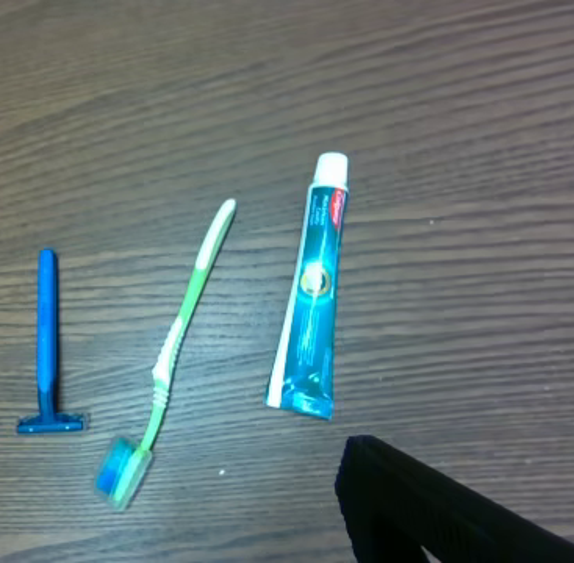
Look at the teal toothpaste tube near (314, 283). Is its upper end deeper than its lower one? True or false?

True.

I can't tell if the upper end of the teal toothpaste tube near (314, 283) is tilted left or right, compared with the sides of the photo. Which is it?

Right.

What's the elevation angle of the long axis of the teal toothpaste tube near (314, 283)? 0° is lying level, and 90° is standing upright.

5°.

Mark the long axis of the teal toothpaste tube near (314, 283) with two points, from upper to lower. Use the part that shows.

(333, 152) and (295, 412)

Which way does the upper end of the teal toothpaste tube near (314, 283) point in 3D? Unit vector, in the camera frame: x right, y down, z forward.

[0.14, -0.97, 0.22]

